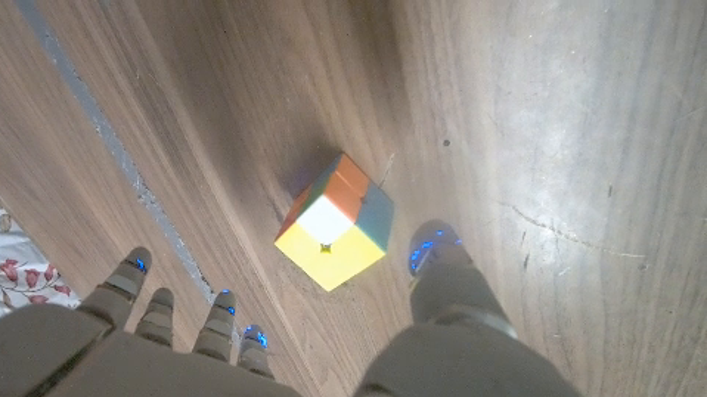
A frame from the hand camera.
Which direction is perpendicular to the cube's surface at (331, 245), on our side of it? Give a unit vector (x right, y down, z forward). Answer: [-0.17, 0.48, -0.86]
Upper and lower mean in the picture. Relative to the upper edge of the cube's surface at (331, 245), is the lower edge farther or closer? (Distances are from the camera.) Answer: Farther.
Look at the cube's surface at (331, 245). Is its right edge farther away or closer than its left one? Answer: Closer.
